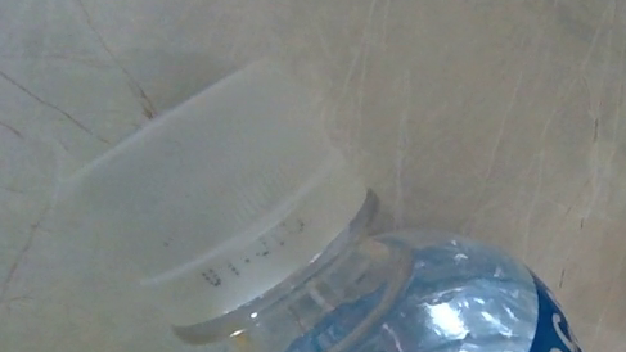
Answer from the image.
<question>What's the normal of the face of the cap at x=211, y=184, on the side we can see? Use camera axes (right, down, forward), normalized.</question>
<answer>[0.24, 0.07, -0.97]</answer>
